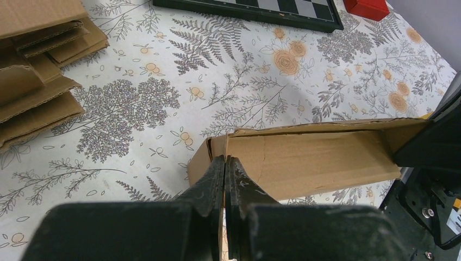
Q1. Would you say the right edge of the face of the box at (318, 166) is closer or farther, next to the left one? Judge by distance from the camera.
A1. Farther.

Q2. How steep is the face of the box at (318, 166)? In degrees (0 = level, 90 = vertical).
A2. 15 deg.

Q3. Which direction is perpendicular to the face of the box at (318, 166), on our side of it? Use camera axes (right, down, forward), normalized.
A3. x=0.32, y=-0.11, z=-0.94

